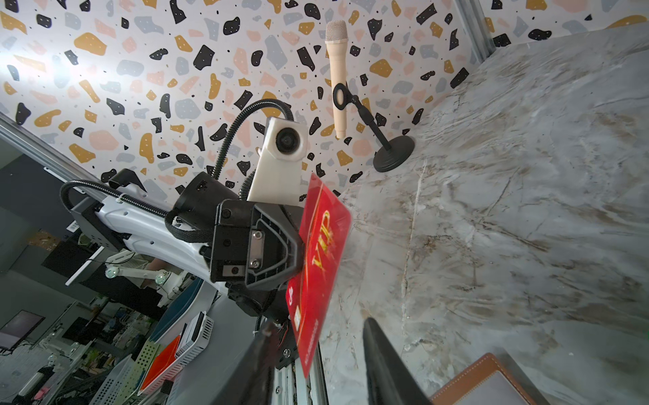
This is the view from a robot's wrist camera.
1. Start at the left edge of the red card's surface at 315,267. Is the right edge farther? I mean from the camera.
no
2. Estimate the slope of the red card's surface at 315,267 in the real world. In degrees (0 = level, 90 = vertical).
36°
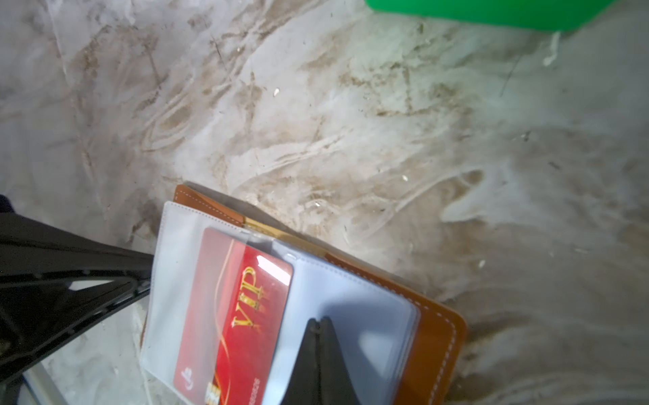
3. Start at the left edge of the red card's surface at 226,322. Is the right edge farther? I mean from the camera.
no
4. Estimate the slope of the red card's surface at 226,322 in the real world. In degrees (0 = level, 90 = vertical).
1°
